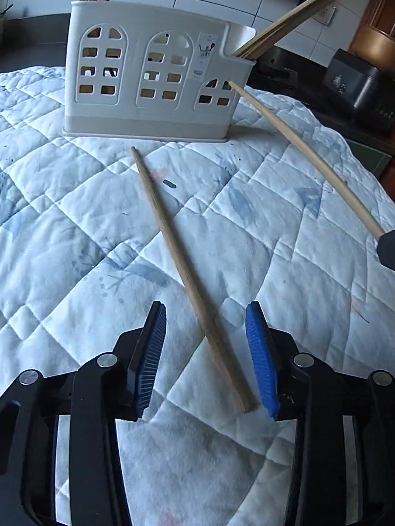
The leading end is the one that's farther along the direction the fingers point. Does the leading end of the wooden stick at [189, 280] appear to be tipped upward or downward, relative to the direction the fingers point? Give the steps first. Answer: Ends: upper [132, 147]; lower [251, 410]
Axis, lower to upper (right, down, forward): [-0.38, -0.79, 0.48]
Fingers: [0.02, -0.34, 0.94]
Result: Upward
